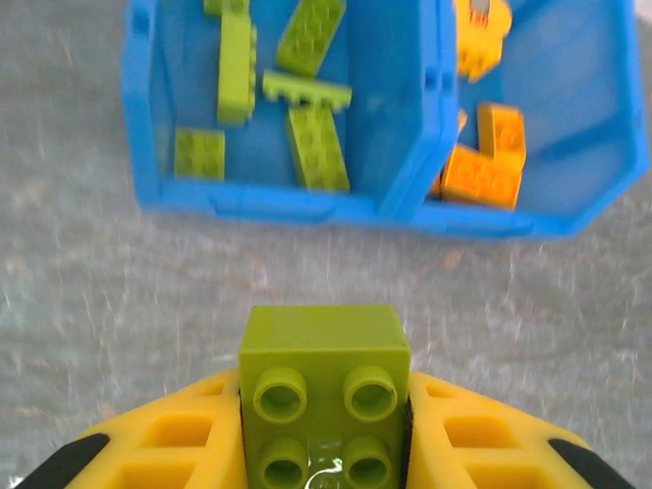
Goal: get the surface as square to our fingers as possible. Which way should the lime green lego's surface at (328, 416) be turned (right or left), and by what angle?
Turn it left by 3 deg.
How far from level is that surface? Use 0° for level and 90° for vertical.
25 deg.
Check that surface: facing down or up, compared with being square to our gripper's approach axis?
Up.
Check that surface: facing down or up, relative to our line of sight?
Down.
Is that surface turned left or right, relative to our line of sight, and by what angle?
Right by 3 deg.
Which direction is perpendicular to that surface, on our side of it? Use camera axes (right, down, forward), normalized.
(0.04, 0.22, -0.97)
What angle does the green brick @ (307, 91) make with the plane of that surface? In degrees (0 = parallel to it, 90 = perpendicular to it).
10 deg.
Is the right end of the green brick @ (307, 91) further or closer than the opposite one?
Further.
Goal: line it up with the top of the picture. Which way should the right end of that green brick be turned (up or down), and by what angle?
Turn it up by 11 deg.
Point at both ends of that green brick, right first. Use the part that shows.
(350, 100) and (262, 83)
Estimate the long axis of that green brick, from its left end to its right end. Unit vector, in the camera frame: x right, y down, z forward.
(0.96, 0.10, 0.25)
